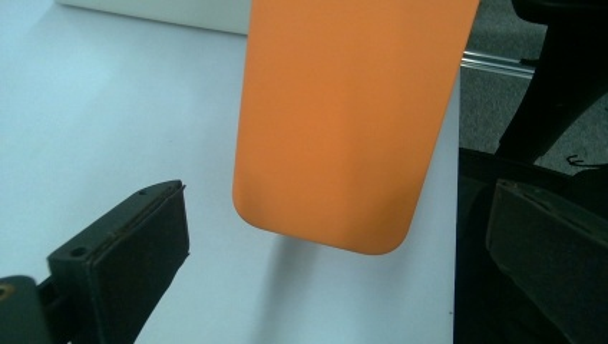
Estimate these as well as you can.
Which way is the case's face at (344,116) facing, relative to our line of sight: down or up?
down

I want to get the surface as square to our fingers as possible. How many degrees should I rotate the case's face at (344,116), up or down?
turn it 2 degrees up

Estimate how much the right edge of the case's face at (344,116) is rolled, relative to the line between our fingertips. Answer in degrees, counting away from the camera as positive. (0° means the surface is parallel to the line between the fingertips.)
-10

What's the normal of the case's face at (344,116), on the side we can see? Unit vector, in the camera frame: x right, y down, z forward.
[-0.17, 0.32, -0.93]

